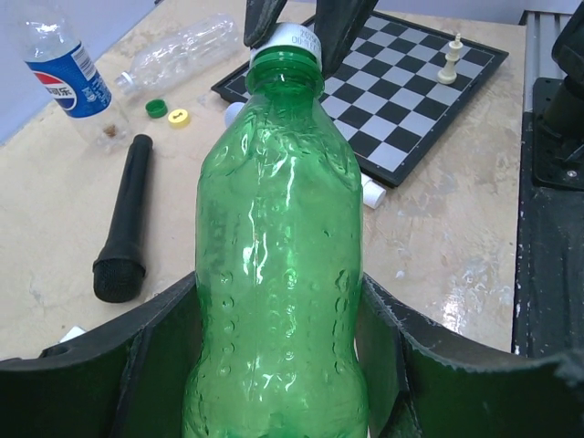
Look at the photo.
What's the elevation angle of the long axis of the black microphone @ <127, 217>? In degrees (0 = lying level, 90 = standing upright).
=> 5 deg.
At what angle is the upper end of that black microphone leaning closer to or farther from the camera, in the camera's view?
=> Farther by 43 deg.
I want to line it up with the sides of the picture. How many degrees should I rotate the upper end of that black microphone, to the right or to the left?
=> Turn it left by 10 deg.
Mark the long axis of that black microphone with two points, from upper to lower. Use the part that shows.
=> <143, 134> and <112, 302>
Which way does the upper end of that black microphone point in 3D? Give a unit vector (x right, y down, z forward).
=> (-0.16, -0.75, 0.65)
